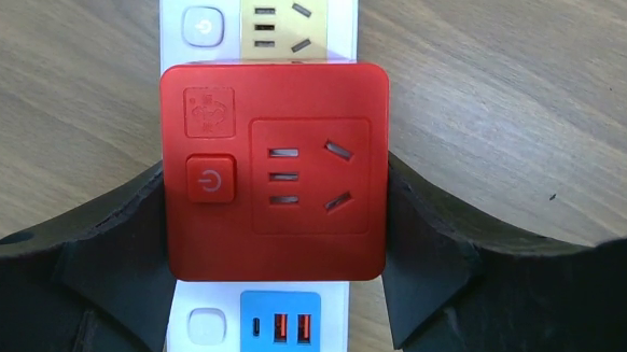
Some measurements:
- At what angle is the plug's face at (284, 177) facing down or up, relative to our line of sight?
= Down by 17°
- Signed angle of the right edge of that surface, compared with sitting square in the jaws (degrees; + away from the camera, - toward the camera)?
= 0
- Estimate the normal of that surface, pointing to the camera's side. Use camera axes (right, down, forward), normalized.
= x=0.03, y=0.28, z=-0.96
